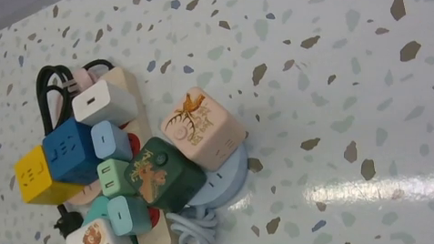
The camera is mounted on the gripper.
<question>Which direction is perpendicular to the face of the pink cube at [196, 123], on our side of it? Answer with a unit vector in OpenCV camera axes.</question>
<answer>x=-0.37, y=-0.35, z=-0.86</answer>
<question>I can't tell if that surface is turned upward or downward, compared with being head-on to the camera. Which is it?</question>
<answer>up</answer>
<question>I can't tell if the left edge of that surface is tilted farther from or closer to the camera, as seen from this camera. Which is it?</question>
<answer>farther</answer>
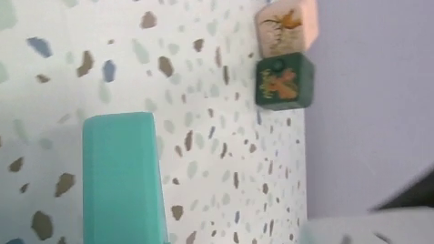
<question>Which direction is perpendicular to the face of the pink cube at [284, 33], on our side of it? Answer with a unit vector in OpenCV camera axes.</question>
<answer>x=-0.39, y=0.32, z=-0.86</answer>
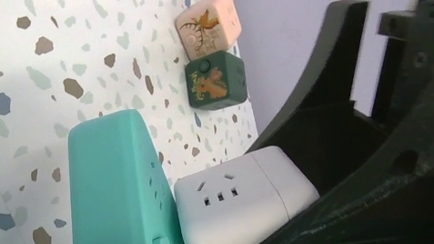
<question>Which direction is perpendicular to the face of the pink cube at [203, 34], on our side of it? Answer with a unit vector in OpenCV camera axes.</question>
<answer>x=-0.28, y=0.42, z=-0.86</answer>
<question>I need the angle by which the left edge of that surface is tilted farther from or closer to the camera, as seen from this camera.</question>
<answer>farther by 18°</answer>
